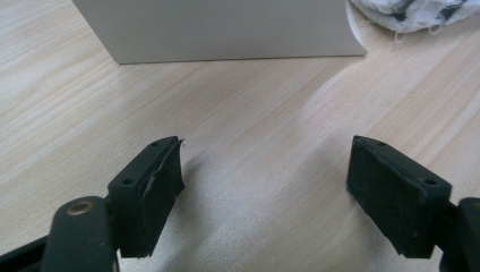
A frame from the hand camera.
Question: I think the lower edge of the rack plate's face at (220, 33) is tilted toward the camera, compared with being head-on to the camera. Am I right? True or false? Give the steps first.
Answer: Normal (right, down, forward): [0.02, 0.92, -0.39]
Result: False.

